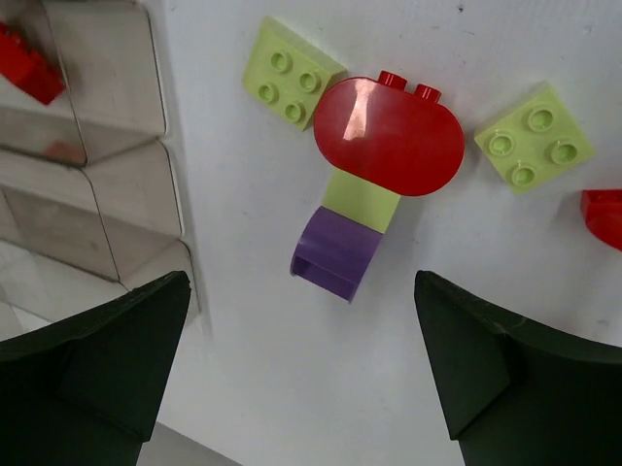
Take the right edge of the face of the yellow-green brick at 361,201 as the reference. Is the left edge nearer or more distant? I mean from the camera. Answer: more distant
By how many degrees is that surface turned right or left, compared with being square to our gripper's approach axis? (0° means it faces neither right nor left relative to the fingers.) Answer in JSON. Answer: {"direction": "left", "degrees": 23}
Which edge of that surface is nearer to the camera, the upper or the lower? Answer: the upper edge
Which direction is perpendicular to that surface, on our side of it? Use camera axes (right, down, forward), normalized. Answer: [-0.34, 0.28, -0.90]
